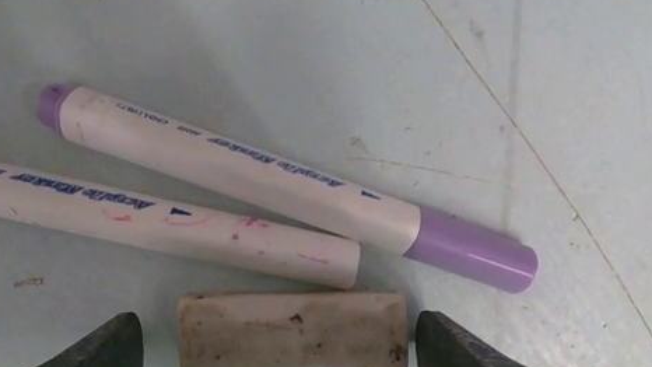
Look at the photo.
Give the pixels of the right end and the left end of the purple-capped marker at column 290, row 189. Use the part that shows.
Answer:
column 534, row 275 and column 39, row 101
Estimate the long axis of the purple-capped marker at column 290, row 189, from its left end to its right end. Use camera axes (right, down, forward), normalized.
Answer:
x=0.94, y=0.33, z=0.07
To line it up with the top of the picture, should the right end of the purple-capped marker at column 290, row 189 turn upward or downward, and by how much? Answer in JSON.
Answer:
{"turn": "up", "degrees": 19}
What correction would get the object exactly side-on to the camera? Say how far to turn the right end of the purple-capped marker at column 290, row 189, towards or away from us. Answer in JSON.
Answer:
{"turn": "towards", "degrees": 2}
